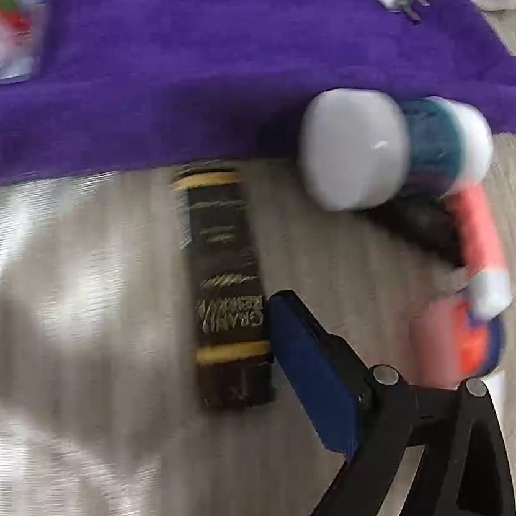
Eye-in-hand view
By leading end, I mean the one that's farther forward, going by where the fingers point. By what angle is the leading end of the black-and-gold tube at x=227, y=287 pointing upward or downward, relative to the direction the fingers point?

Upward by 46°.

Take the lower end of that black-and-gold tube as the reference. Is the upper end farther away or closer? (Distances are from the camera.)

Farther away.

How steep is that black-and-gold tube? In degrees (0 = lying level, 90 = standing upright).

3°.

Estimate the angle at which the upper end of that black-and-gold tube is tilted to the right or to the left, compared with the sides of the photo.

To the left by 6°.

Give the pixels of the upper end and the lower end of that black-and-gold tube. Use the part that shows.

x=210, y=163 and x=236, y=410

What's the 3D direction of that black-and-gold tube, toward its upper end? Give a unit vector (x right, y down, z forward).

x=-0.16, y=-0.95, z=0.26

